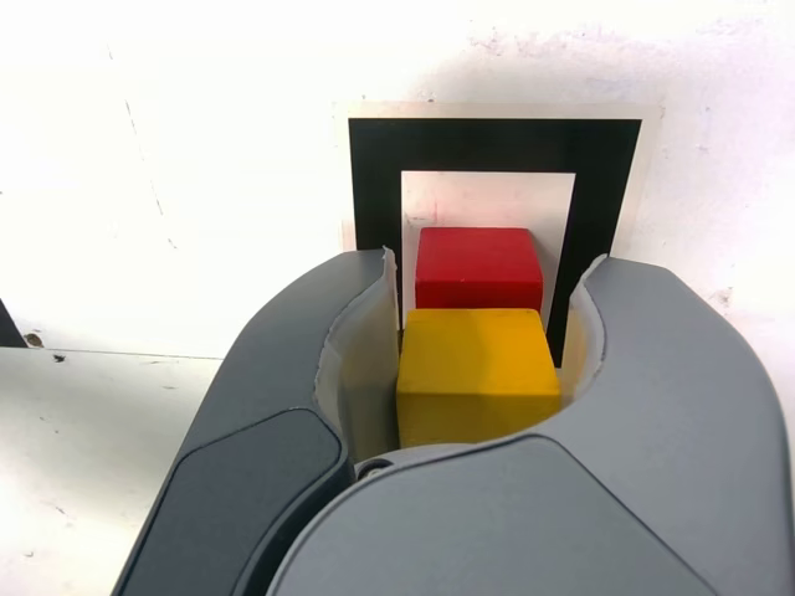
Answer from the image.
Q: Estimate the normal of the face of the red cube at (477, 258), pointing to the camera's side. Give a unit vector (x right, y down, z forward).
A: x=-0.04, y=-0.84, z=-0.54
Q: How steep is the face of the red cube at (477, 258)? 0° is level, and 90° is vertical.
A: 89°
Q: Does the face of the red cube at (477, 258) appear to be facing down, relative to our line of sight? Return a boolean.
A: False
